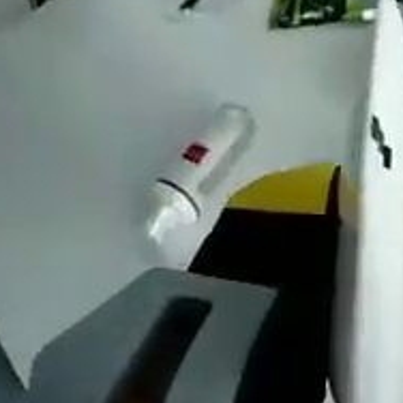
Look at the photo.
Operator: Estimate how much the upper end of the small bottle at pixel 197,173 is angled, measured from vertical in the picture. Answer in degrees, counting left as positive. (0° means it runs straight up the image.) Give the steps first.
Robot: Ends: upper 245,108; lower 150,238
Result: -36
